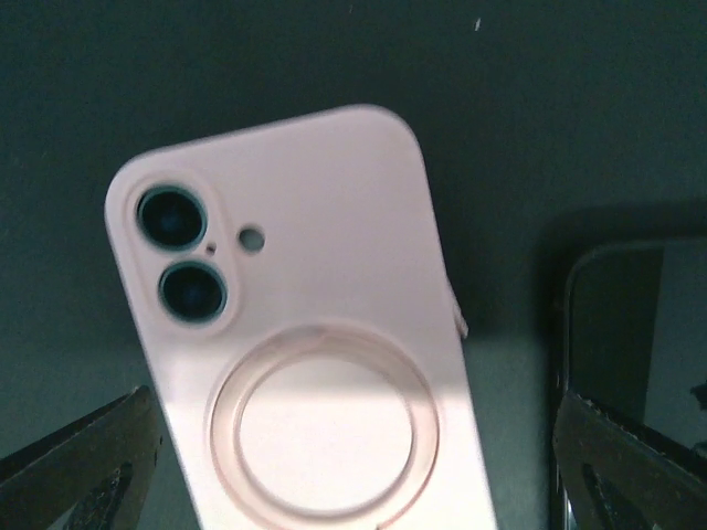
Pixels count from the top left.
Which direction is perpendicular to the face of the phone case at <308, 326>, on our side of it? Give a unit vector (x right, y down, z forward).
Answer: [0.04, 0.13, -0.99]
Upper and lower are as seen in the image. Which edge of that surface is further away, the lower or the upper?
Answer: the lower edge
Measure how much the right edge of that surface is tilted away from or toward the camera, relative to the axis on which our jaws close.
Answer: away from the camera by 3°
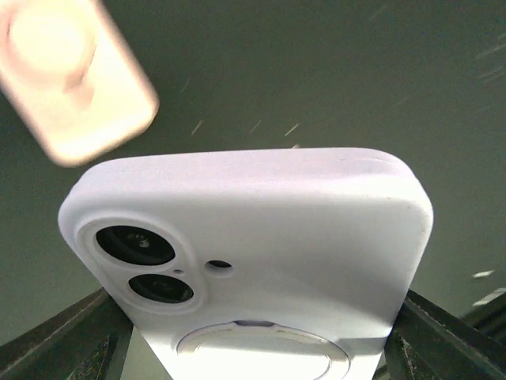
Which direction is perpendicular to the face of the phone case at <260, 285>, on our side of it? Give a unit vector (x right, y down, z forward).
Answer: [-0.06, 0.60, -0.80]
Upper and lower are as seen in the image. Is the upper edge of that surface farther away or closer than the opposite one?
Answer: closer
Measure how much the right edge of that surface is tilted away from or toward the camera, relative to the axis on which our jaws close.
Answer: toward the camera by 2°
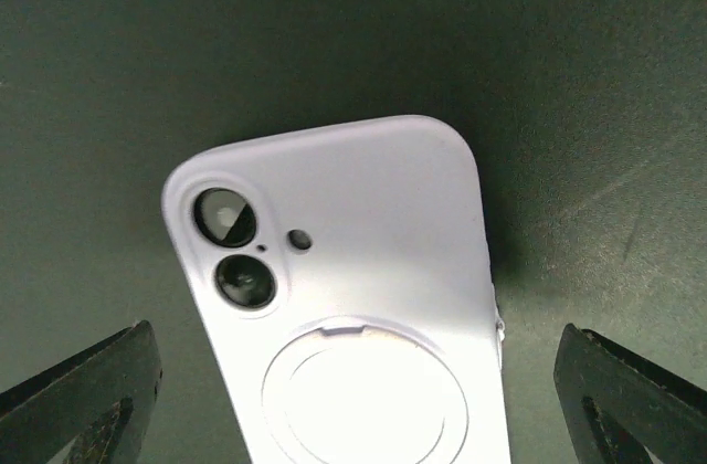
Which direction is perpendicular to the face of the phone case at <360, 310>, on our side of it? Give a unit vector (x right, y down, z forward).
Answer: [-0.14, 0.36, -0.92]
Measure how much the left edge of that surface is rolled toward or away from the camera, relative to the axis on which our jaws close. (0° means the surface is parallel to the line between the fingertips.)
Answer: away from the camera by 7°
